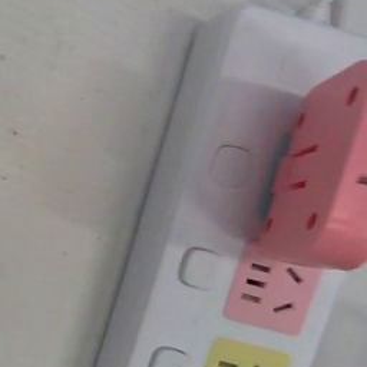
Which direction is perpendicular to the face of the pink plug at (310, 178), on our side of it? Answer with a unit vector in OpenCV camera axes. [-0.95, -0.25, -0.21]
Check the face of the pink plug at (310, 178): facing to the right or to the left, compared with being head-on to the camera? Left
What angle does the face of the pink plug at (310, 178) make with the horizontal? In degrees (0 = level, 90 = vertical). 55 degrees
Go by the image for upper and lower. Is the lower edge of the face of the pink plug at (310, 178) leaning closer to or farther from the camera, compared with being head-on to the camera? Closer
